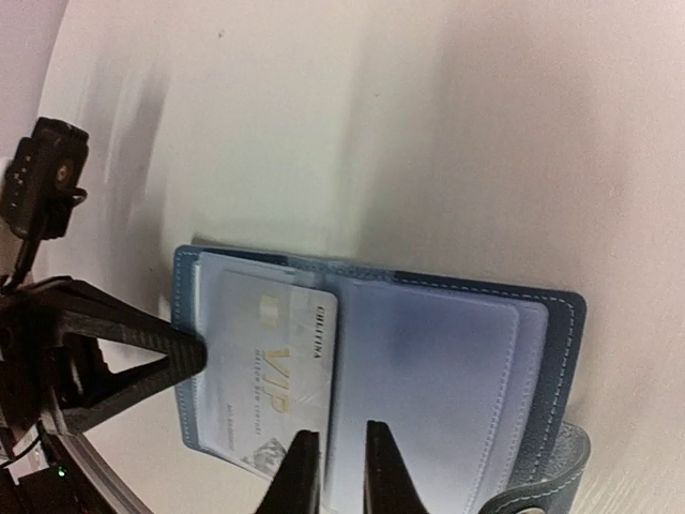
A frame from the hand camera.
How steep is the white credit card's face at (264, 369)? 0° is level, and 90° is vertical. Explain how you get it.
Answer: Normal (right, down, forward): x=-0.47, y=0.04, z=-0.88
Up: x=-0.47, y=0.05, z=-0.88
Result: 1 degree
